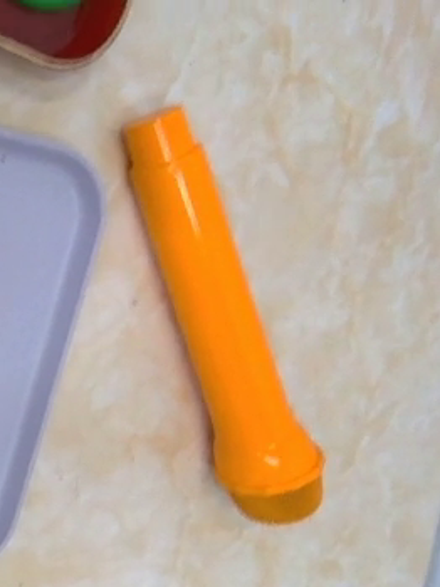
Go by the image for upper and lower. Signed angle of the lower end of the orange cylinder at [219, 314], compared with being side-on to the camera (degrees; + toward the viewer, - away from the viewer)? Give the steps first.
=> Ends: lower [285, 522]; upper [154, 113]
Axis, upper to lower (right, down, forward): x=0.27, y=0.88, z=0.39
Result: -26
